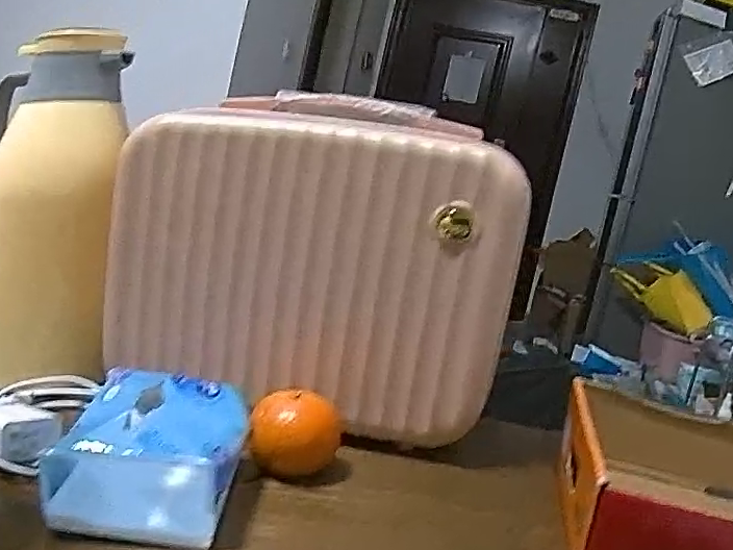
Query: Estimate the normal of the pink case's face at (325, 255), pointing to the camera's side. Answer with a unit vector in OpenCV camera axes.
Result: (-0.15, 0.14, -0.98)
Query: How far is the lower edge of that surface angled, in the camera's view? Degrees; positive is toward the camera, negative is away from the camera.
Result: -7
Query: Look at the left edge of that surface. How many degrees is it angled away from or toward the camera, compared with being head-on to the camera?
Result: away by 12°
